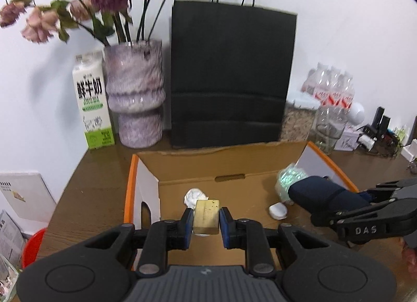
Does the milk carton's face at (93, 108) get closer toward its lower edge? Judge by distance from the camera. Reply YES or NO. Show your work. Normal (right, down, forward): [0.37, 0.50, -0.78]
Result: NO
